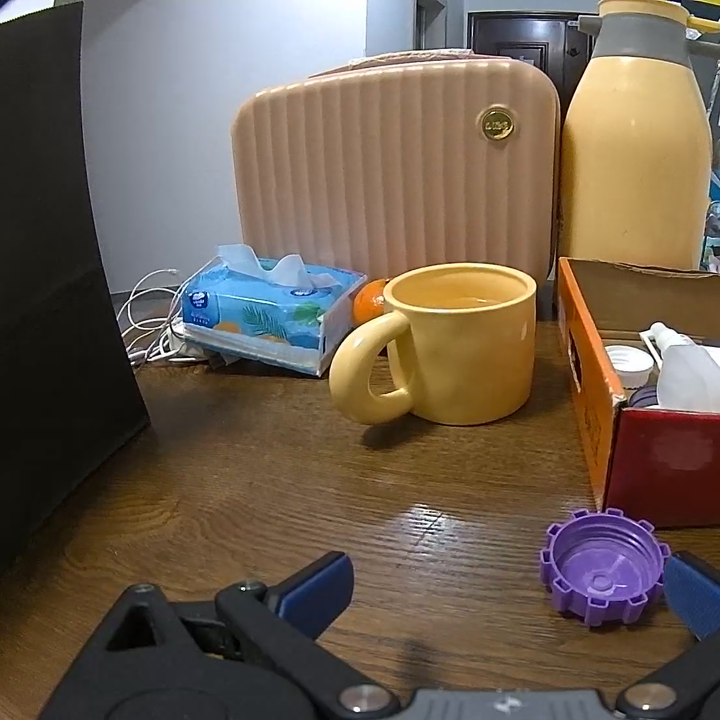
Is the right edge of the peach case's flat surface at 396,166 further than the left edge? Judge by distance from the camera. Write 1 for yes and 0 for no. 0
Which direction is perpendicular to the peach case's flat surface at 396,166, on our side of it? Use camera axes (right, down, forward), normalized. (-0.34, 0.45, -0.83)
